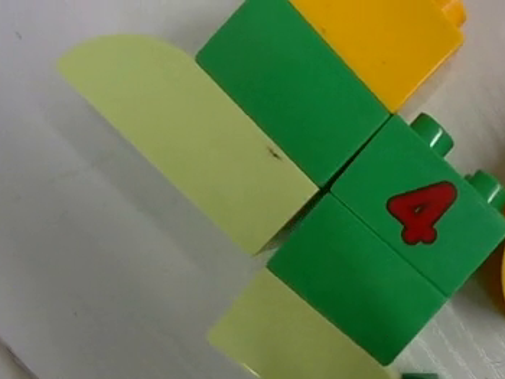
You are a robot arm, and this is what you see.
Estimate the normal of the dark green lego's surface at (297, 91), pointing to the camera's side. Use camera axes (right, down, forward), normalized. (-0.21, -0.03, -0.98)
